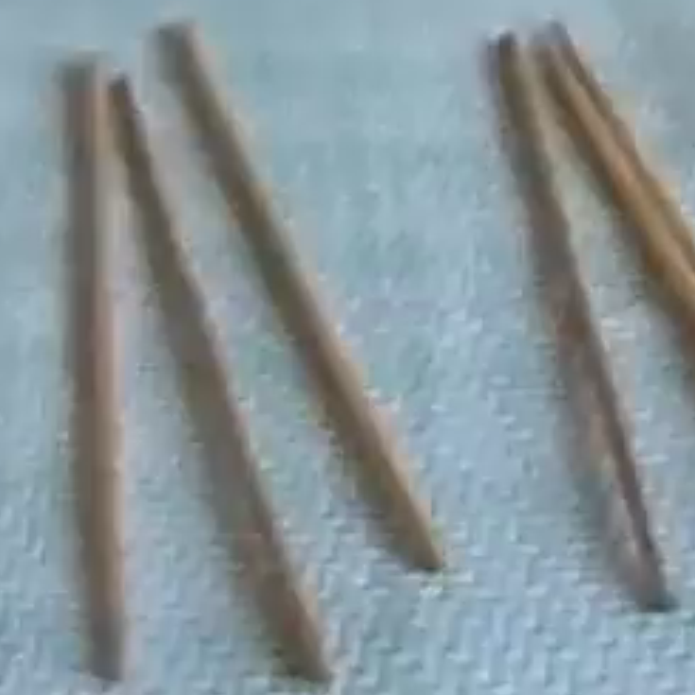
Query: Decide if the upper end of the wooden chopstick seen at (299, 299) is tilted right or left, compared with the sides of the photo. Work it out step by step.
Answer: Ends: upper (170, 23); lower (434, 571)
Result: Left.
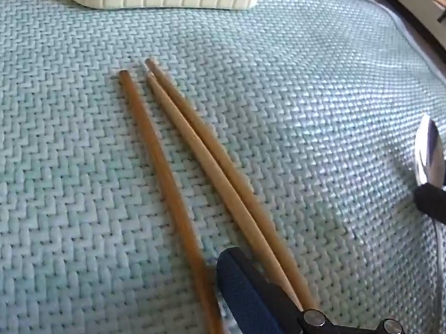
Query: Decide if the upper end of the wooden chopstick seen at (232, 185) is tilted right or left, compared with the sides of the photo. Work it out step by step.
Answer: Ends: upper (143, 62); lower (305, 316)
Result: Left.
